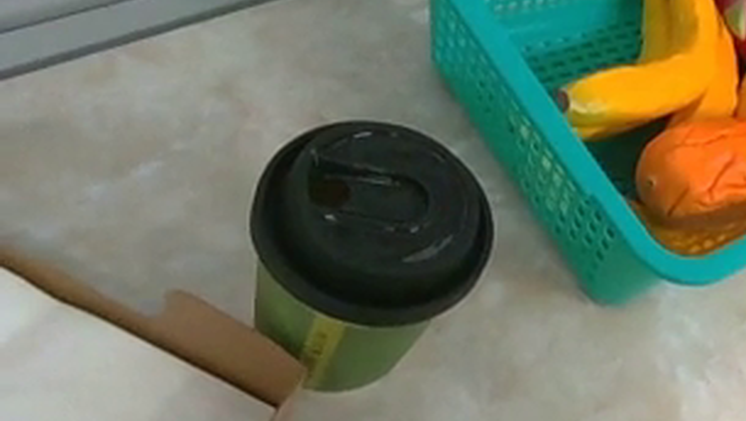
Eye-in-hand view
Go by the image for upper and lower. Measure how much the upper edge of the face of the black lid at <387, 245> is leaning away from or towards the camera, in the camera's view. Away by 30°.
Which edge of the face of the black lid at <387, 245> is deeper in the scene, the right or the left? Right.
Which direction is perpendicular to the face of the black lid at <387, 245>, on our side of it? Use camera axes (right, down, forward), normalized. [0.21, -0.51, -0.83]
